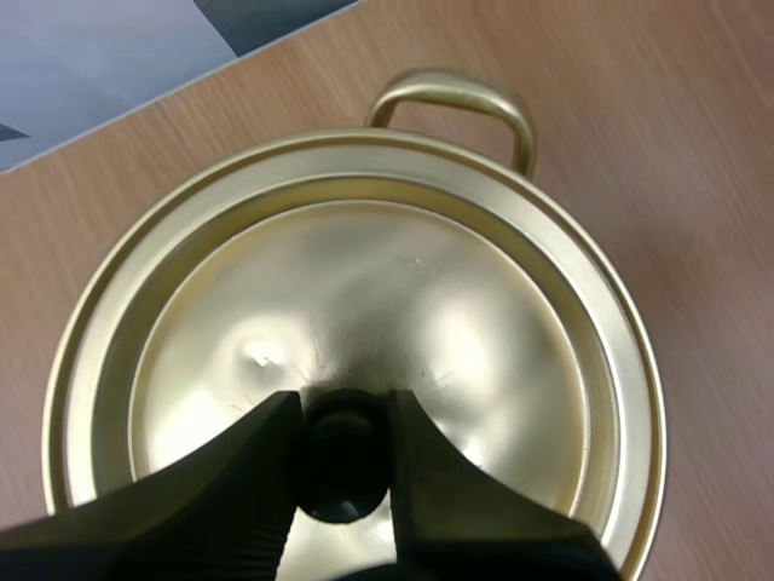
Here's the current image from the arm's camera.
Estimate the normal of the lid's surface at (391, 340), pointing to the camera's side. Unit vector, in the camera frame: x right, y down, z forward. x=-0.04, y=0.00, z=-1.00
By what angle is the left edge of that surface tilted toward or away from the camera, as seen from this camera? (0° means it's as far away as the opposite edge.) 2 degrees away from the camera.
